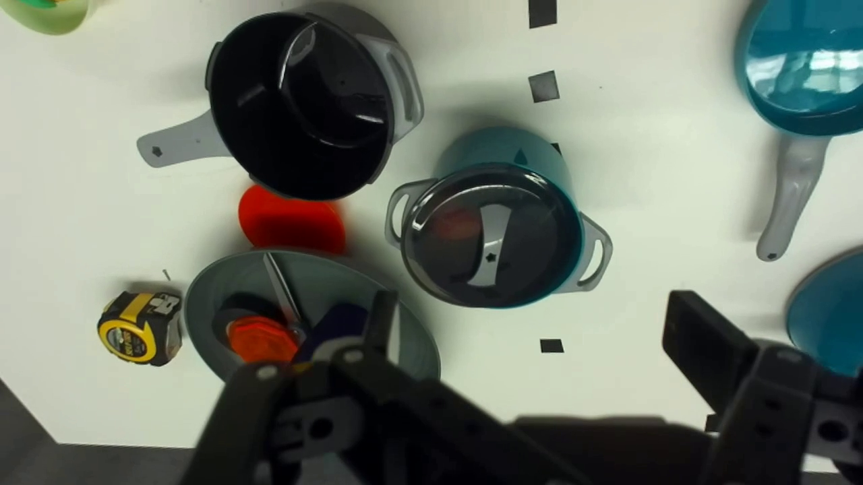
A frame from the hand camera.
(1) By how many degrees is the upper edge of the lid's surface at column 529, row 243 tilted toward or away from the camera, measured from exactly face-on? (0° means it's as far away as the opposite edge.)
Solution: 35° toward
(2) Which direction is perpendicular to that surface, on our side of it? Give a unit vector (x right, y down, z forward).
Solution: [-0.05, 0.56, -0.83]
